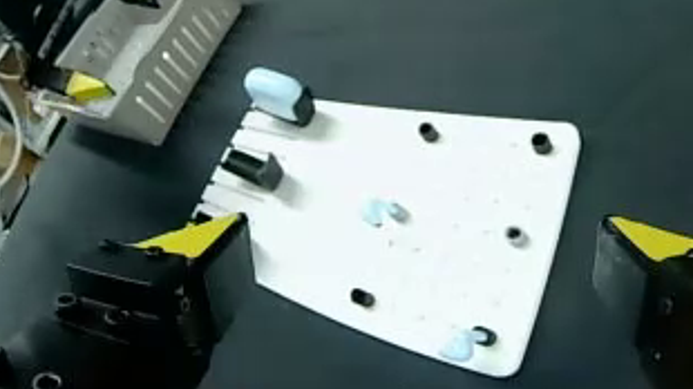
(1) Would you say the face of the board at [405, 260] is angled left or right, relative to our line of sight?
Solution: left
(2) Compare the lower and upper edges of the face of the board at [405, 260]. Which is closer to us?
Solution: lower
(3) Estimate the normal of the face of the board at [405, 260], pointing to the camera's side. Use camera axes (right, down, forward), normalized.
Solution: [-0.51, -0.41, -0.76]
